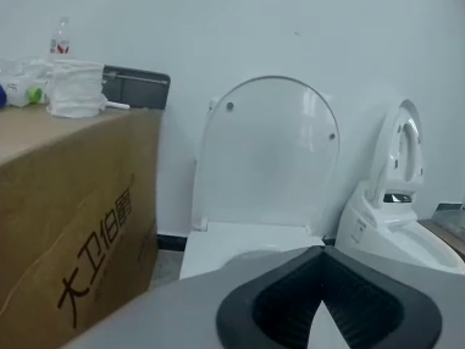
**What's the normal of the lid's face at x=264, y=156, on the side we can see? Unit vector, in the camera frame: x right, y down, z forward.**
(0.04, 0.33, -0.94)

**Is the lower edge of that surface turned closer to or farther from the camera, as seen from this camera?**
farther

